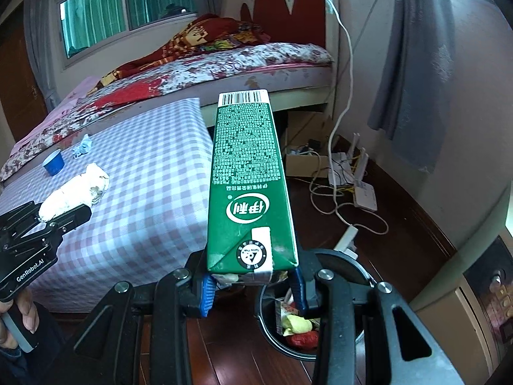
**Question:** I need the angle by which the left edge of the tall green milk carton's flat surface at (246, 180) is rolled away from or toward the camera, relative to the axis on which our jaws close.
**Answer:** away from the camera by 4 deg

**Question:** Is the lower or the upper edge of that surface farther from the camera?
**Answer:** the upper edge

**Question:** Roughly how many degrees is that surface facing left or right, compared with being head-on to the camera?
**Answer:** left by 5 deg

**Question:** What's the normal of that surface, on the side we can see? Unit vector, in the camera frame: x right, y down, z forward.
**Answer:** [-0.04, -0.49, -0.87]

